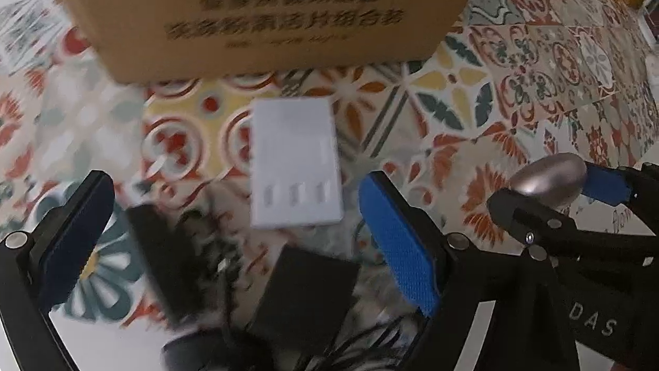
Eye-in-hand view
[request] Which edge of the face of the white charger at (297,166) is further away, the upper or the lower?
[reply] the upper edge
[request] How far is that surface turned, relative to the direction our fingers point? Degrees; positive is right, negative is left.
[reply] -6
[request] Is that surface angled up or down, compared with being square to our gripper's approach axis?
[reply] up
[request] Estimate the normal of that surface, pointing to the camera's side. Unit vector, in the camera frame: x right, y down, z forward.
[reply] (0.20, -0.20, -0.96)
